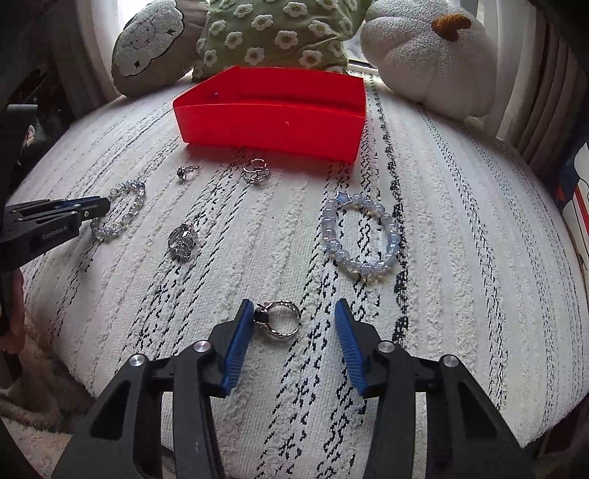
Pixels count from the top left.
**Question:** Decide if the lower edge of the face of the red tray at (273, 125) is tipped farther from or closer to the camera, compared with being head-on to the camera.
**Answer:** Farther from the camera.

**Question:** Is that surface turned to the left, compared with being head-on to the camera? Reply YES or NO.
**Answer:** YES

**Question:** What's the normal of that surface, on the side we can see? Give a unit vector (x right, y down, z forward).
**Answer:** [-0.23, 0.81, -0.53]

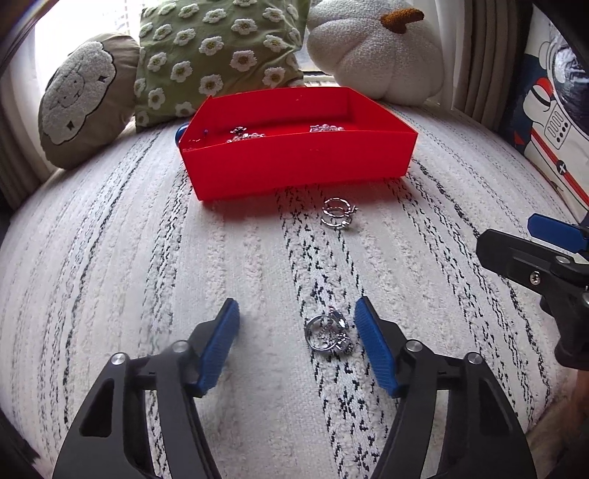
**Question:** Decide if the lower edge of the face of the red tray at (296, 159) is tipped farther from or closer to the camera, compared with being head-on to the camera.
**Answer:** Farther from the camera.

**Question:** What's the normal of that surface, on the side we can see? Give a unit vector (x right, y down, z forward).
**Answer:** [0.17, 0.78, -0.61]

